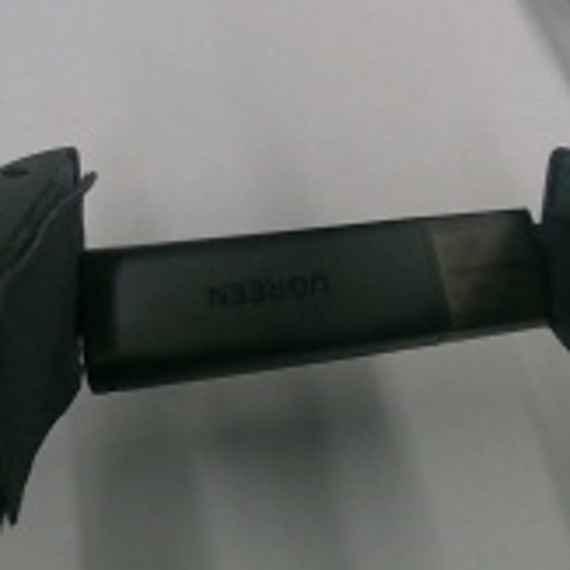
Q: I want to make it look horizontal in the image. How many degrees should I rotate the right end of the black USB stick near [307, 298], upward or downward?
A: Turn it 8 degrees downward.
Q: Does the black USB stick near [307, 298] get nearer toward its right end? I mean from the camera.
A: No.
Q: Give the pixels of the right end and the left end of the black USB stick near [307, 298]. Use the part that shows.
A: [539, 263] and [81, 330]
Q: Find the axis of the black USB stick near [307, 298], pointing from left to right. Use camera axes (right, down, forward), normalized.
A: [0.98, -0.14, 0.15]
